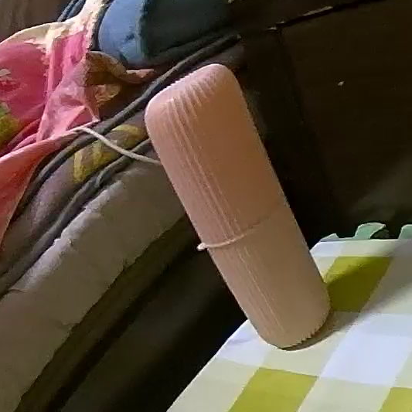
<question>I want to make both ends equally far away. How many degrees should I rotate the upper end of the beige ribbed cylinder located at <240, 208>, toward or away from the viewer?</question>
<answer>turn it away from the viewer by 22°</answer>
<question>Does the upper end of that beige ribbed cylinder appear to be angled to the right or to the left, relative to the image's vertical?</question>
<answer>left</answer>
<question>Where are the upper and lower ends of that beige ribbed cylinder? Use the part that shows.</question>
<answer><186, 75> and <305, 339></answer>
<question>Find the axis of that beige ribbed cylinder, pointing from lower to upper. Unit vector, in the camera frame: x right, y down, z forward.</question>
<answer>[-0.46, -0.83, -0.31]</answer>
